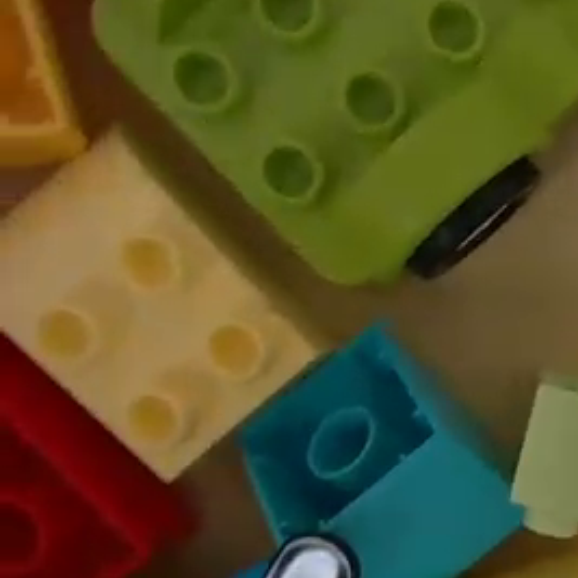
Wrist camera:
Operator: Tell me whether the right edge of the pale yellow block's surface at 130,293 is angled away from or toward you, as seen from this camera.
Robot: toward
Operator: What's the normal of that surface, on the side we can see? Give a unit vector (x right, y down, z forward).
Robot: [-0.28, -0.01, -0.96]
